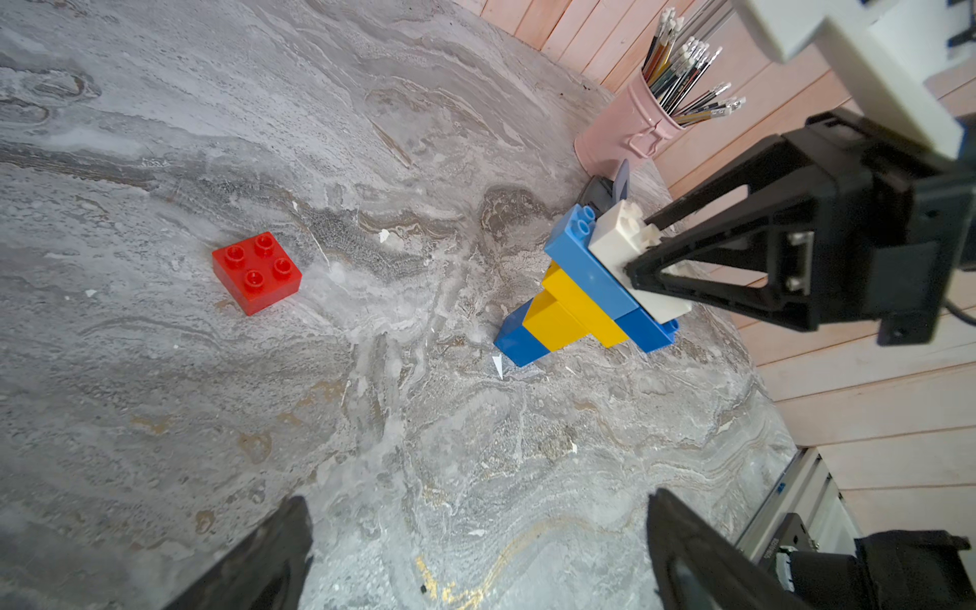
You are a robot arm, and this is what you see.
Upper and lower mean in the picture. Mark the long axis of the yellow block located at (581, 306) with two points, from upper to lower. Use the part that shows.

(545, 270) and (620, 345)

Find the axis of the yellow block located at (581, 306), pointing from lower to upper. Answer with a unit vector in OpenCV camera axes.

x=-0.73, y=-0.68, z=-0.06

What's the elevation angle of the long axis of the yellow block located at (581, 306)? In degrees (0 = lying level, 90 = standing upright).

5°

